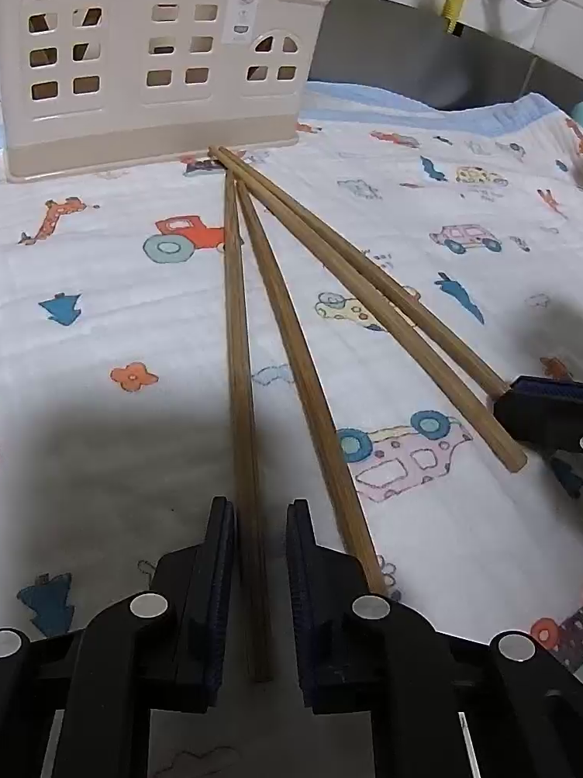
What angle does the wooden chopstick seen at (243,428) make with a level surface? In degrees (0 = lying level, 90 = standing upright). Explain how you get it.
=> Ends: lower (262,682); upper (228,173)
Axis, upper to lower (right, down, forward): (0.11, 0.80, -0.60)
Up: (0.20, -0.61, -0.76)
Result: 1 degree
